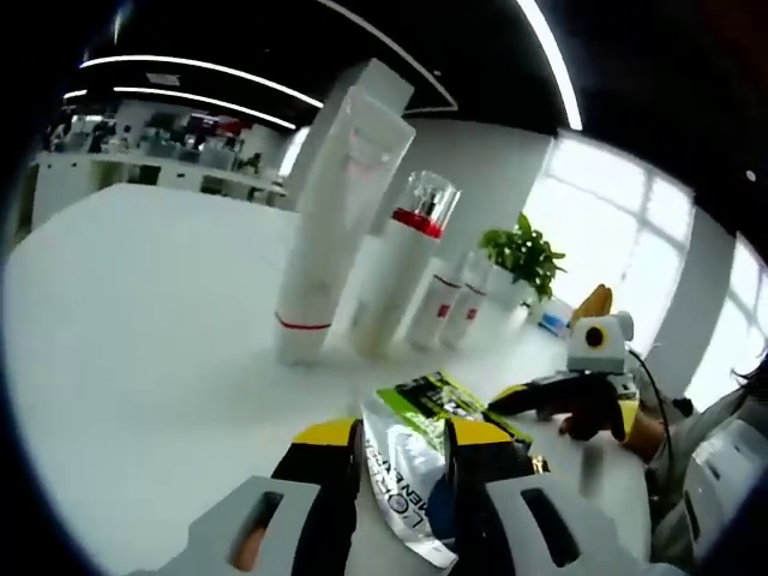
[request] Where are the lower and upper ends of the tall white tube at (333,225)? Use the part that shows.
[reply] (296,364) and (387,95)
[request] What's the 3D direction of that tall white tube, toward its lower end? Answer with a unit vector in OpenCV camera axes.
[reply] [-0.34, 0.91, 0.25]
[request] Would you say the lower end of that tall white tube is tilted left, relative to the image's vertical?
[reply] yes
